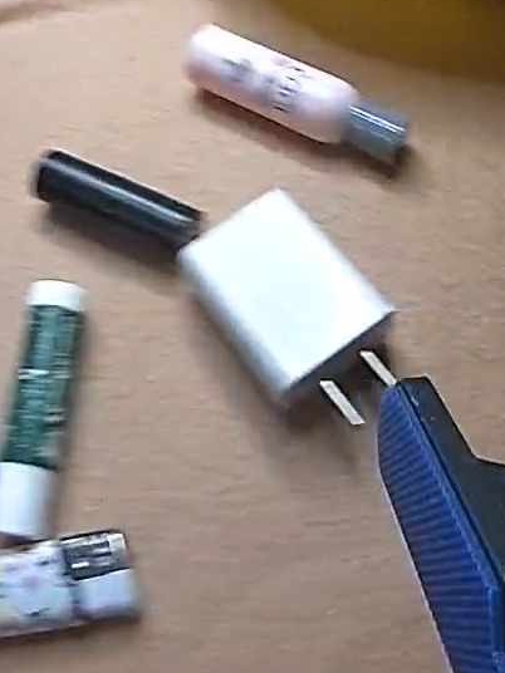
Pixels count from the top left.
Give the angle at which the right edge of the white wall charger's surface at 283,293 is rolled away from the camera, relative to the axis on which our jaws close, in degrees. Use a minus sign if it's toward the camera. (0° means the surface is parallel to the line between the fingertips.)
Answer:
-10
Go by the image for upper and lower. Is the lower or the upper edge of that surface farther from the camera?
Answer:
the upper edge
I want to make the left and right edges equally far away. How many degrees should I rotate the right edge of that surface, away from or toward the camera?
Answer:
turn it away from the camera by 4°
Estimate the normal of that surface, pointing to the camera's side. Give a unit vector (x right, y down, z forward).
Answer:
x=-0.10, y=-0.34, z=-0.94
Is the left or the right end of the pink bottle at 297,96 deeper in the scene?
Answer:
the left end
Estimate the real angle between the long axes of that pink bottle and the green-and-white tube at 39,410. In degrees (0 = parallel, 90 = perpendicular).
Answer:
67°
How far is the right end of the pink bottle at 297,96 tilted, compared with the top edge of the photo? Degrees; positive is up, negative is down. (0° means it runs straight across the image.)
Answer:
-25
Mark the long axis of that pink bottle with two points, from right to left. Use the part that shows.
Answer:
406,148 and 187,47
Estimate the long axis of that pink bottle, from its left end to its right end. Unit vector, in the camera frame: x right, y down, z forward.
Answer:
x=0.87, y=0.48, z=-0.13
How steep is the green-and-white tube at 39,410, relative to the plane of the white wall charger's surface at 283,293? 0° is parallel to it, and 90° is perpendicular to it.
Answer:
1°
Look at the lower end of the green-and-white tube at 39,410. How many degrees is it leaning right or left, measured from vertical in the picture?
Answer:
left by 13°
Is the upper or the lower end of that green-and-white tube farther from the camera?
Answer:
the upper end
